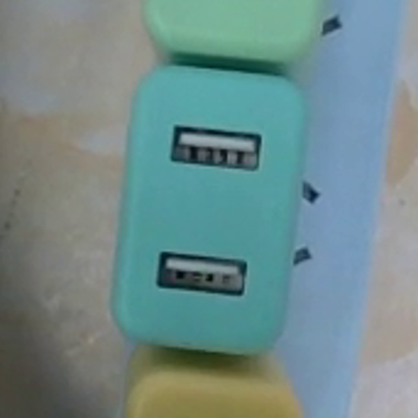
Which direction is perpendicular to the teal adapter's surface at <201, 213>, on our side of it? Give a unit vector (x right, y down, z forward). (-0.06, -0.01, -1.00)
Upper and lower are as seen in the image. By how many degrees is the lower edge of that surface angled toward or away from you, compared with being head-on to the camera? 0 degrees
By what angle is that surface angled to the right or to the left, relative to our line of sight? 4 degrees left
